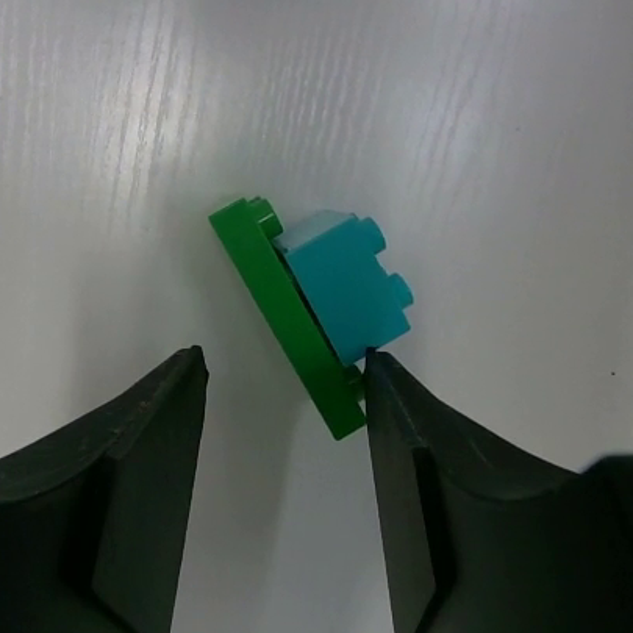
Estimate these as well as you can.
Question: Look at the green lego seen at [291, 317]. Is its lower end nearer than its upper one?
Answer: no

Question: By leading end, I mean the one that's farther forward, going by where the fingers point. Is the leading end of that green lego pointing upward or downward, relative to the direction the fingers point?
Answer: up

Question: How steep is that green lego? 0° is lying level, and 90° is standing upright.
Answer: 6°

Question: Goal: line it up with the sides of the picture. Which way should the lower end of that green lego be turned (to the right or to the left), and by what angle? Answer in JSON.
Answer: {"turn": "left", "degrees": 30}

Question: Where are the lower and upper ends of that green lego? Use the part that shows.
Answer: [357, 429] and [226, 206]

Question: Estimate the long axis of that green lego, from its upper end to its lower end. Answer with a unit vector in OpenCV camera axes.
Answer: [0.50, 0.85, 0.16]

